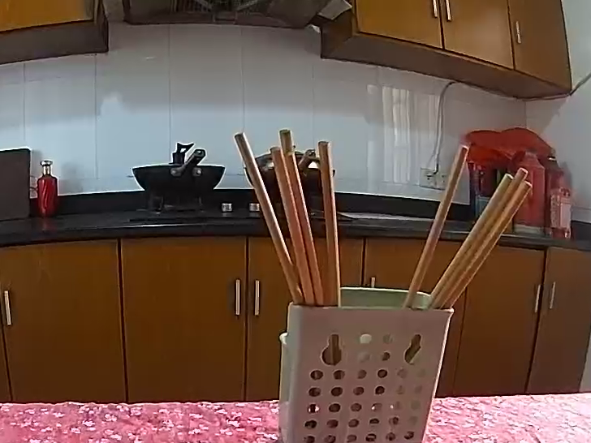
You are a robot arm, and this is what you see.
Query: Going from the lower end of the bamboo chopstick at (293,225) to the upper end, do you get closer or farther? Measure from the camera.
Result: Closer
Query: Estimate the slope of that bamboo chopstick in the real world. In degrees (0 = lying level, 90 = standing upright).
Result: 63 degrees
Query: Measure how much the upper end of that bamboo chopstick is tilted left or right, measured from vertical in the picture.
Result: 12 degrees left
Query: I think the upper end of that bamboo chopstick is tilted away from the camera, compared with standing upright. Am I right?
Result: Nope
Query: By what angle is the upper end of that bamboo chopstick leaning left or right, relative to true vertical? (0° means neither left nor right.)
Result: 14 degrees left
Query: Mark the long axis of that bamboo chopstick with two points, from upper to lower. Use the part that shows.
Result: (275,147) and (309,305)
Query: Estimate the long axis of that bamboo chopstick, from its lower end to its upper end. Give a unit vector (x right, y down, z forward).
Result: [-0.18, -0.88, -0.44]
